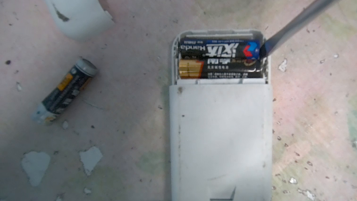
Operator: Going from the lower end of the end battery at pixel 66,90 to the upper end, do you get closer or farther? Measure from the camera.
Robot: closer
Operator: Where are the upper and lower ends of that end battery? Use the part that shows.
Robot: 90,62 and 38,122
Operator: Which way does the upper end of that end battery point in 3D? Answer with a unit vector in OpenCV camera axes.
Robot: x=0.68, y=-0.71, z=-0.15
